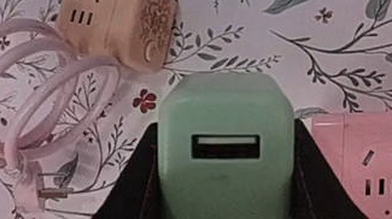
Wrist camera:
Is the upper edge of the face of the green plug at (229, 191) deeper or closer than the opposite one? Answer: Closer.
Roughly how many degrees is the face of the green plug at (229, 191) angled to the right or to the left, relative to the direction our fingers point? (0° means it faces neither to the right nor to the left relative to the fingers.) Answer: 2 degrees right.
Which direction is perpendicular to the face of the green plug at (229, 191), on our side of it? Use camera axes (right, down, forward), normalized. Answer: (-0.04, 0.17, -0.99)
